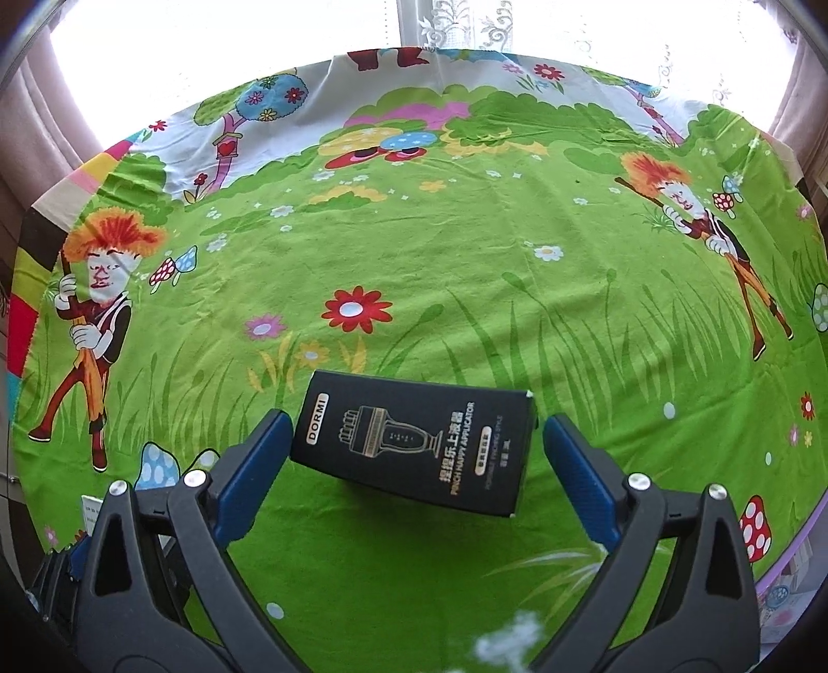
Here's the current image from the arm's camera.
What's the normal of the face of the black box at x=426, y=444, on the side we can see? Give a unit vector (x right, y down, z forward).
(-0.19, -0.44, -0.88)
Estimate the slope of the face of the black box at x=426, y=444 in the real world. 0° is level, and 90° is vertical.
7°
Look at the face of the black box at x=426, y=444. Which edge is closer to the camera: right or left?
the right edge
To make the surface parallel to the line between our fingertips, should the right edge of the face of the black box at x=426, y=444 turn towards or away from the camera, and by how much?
turn it away from the camera by 10°
